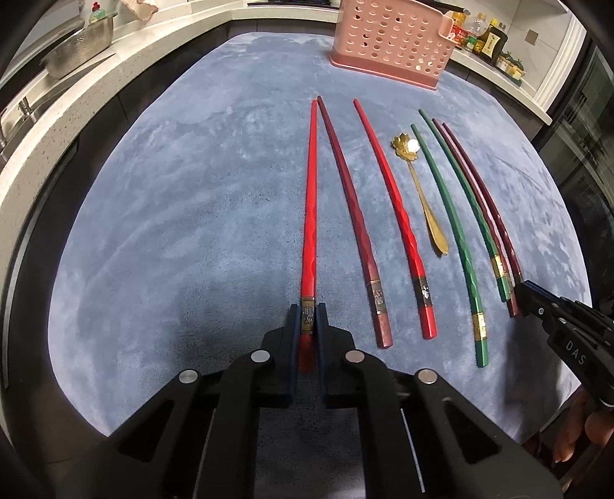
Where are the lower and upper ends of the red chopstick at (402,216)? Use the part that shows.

(430,339) and (354,99)

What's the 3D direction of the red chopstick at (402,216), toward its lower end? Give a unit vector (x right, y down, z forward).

x=0.09, y=0.91, z=-0.41

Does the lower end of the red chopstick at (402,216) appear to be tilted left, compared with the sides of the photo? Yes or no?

No

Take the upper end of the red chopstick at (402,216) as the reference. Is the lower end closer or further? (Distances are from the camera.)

Closer

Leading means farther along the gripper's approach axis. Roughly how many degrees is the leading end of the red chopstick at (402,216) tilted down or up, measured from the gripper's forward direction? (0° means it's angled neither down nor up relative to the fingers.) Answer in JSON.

{"direction": "up", "degrees": 50}

